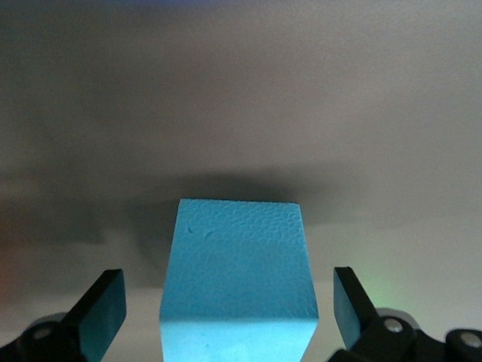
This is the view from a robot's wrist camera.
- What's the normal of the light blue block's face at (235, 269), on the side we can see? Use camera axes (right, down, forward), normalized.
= x=0.06, y=-0.77, z=-0.64
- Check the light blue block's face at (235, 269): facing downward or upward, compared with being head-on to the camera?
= up
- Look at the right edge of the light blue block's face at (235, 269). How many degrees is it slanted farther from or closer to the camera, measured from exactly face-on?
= farther by 3 degrees
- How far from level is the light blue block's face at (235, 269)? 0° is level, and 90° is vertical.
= 87 degrees
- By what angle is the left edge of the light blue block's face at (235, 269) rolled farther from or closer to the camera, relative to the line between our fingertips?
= closer by 5 degrees
